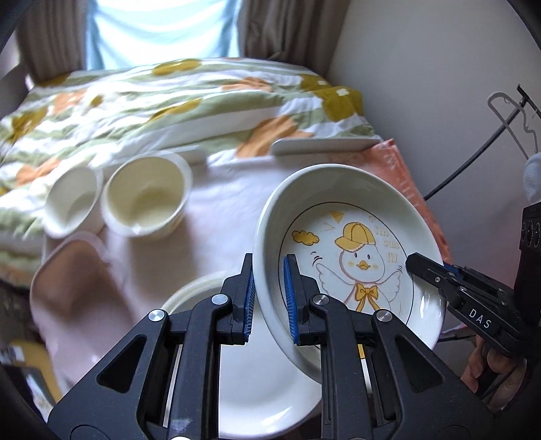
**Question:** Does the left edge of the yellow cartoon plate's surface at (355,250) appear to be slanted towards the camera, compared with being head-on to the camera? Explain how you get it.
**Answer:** Normal (right, down, forward): [0.22, -0.39, -0.89]
Result: yes

